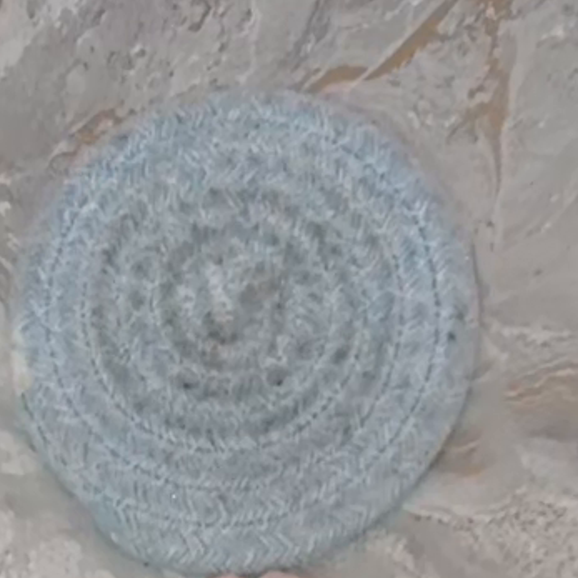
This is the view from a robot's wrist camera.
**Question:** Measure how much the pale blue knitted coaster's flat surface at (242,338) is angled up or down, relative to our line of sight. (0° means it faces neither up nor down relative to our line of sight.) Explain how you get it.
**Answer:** Normal (right, down, forward): [0.04, -0.60, -0.80]
Result: up by 35 degrees

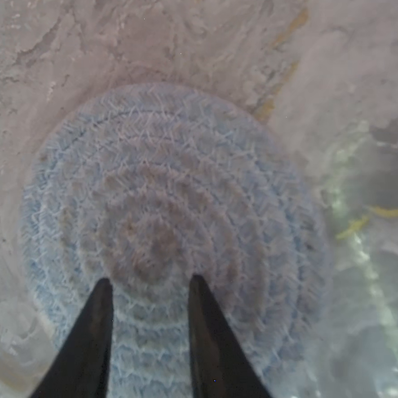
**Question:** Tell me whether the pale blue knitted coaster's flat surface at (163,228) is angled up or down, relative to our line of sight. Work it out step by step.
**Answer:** Normal (right, down, forward): [-0.10, 0.27, -0.96]
Result: down

